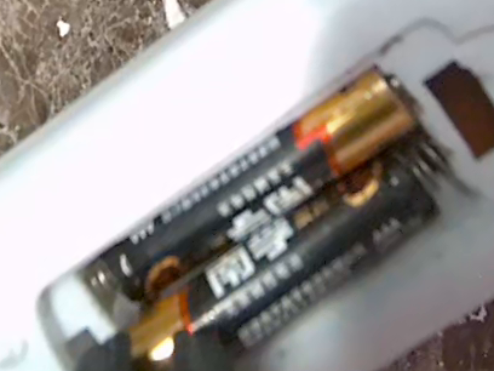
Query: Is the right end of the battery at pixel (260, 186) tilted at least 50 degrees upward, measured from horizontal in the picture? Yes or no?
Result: No.
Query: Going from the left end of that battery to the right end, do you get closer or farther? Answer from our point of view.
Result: Closer.
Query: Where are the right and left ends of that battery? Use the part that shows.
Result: (402, 92) and (116, 281)
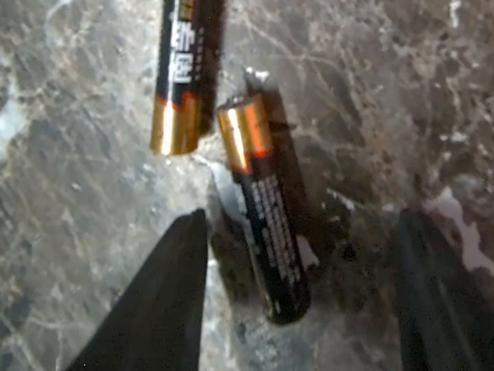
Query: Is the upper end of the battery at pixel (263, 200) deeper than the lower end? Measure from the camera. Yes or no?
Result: No.
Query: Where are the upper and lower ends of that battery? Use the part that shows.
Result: (239, 97) and (291, 322)
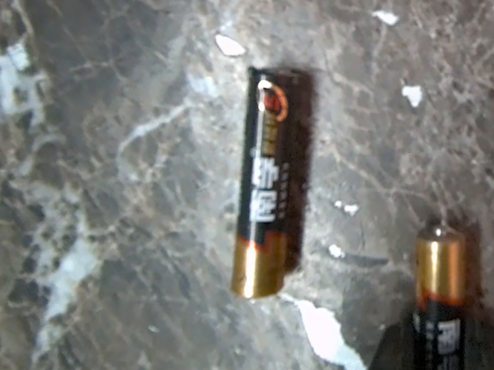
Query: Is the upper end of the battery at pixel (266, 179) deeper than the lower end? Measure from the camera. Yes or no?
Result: No.
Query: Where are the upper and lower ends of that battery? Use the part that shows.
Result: (273, 69) and (258, 298)
